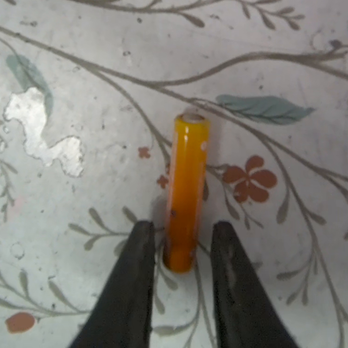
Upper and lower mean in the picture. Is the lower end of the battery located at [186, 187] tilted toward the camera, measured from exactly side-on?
nope
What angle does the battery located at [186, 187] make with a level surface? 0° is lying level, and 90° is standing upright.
2°
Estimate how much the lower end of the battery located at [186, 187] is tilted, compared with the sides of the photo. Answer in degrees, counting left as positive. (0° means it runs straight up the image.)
5
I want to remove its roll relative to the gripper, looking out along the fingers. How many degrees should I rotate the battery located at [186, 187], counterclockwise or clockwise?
turn it 6° counterclockwise
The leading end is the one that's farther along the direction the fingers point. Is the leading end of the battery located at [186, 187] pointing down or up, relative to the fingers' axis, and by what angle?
73° up
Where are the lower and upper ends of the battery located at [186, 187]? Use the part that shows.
[177, 273] and [192, 113]
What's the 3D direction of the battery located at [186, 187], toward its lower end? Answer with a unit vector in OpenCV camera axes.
[-0.08, 0.88, 0.47]
